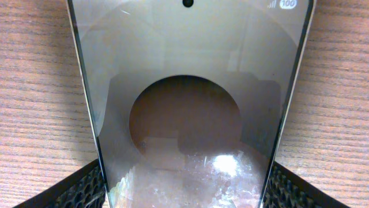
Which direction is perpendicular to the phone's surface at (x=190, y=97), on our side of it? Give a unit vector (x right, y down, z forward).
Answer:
x=-0.01, y=0.39, z=-0.92
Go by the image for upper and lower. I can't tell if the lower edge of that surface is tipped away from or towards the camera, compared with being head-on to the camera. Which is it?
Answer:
away
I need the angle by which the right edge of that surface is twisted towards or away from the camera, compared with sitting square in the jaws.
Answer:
0 degrees
